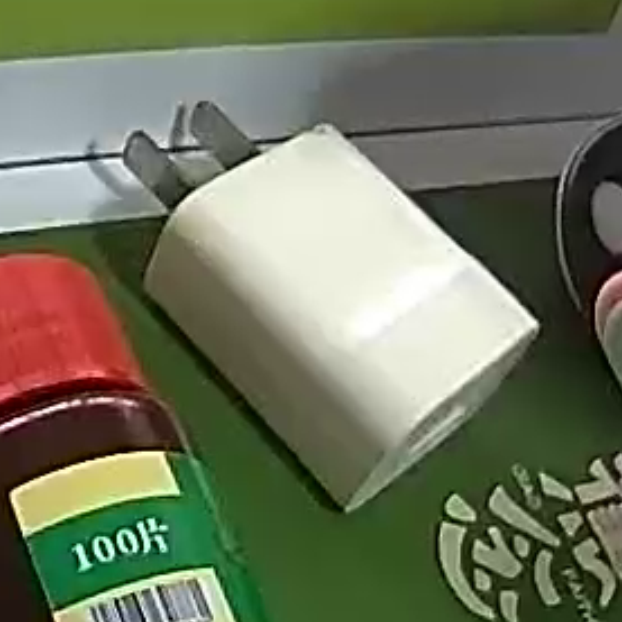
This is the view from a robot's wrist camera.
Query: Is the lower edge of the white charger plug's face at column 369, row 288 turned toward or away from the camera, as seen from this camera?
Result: toward
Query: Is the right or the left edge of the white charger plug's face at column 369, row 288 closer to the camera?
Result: left
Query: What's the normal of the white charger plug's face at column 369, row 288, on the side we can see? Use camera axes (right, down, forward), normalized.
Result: (0.33, -0.60, -0.73)
